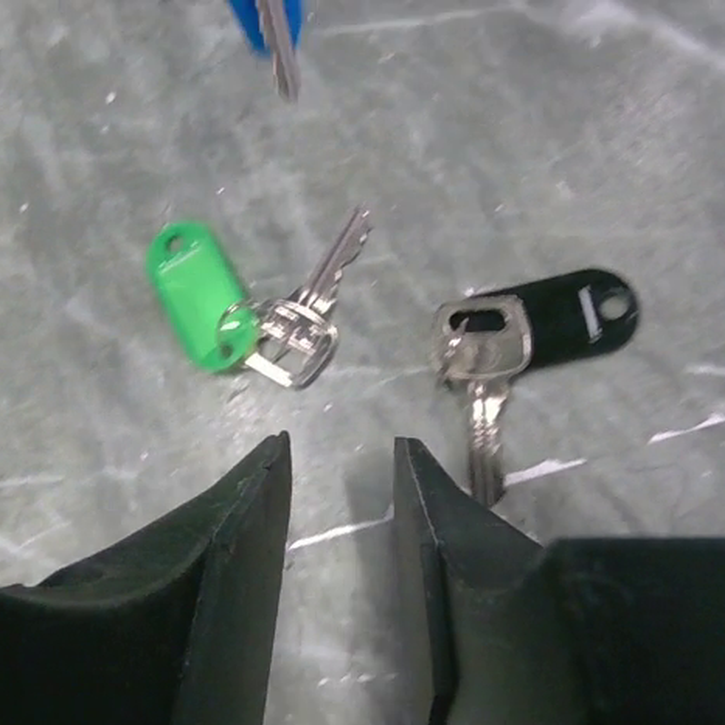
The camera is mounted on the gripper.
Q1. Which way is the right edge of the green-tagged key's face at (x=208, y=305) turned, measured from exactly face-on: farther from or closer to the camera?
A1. Closer

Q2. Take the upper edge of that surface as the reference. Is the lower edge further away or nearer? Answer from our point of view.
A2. Nearer

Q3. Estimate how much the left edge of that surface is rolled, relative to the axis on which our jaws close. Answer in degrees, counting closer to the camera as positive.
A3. -13

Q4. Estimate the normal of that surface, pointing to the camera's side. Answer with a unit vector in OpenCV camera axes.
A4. (-0.24, -0.20, -0.95)

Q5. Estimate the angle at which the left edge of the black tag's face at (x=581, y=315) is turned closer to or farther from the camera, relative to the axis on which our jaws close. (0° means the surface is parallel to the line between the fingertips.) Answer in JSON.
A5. {"direction": "farther", "degrees": 6}

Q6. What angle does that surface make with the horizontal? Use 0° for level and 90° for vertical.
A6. 6°

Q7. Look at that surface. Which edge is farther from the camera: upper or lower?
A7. Upper

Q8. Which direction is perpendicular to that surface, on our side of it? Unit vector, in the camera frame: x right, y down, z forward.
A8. (-0.12, -0.17, -0.98)

